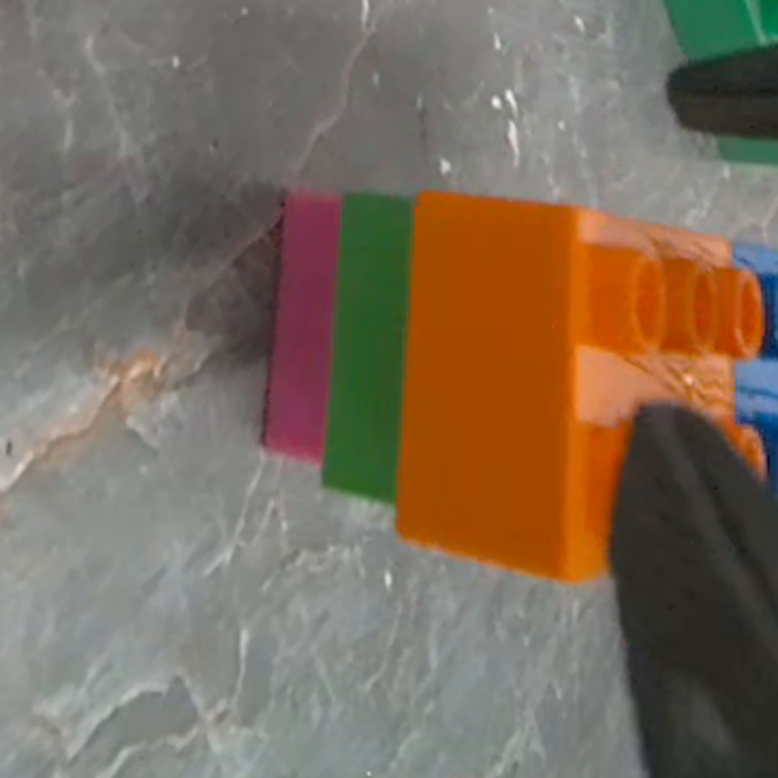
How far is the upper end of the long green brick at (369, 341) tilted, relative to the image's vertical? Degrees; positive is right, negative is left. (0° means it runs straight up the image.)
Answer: 3
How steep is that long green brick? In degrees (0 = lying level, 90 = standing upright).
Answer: 8 degrees
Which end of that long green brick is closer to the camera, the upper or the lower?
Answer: the upper end
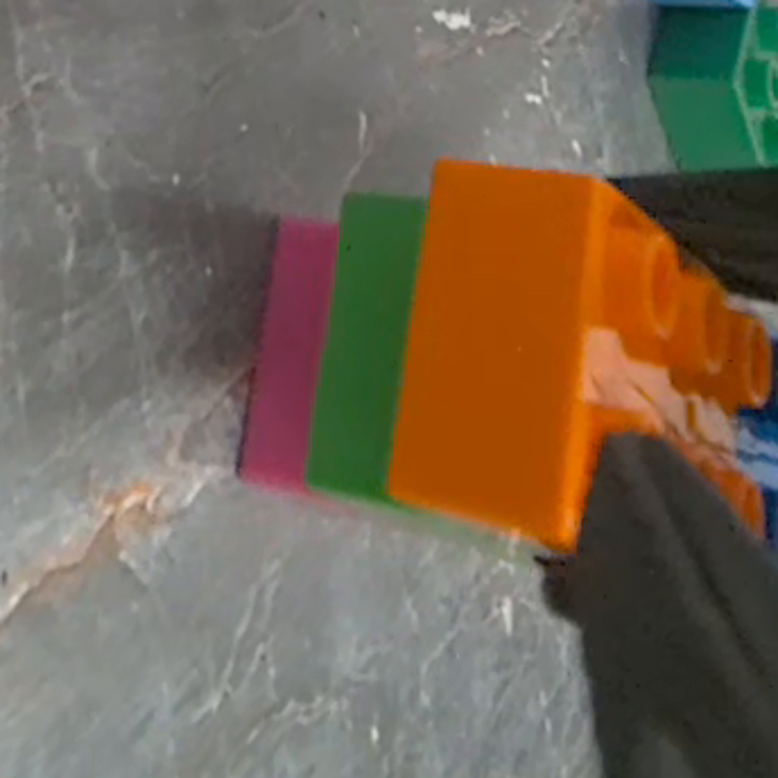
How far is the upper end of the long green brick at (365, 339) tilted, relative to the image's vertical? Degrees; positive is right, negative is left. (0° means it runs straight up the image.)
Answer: 7
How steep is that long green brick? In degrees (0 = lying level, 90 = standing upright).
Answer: 4 degrees
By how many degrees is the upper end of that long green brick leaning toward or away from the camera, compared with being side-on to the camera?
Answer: toward the camera by 3 degrees
